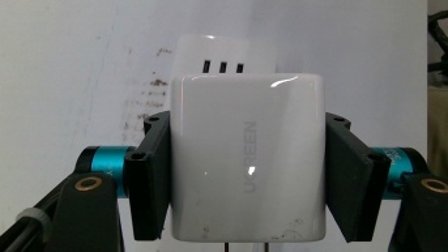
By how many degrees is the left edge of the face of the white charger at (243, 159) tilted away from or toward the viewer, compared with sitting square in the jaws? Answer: 2° away
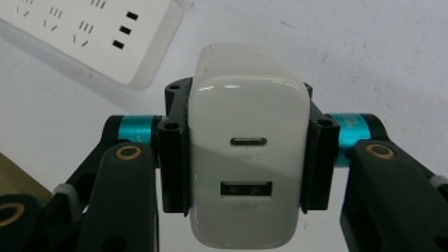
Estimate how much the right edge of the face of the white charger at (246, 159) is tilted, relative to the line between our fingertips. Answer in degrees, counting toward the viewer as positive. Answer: 2
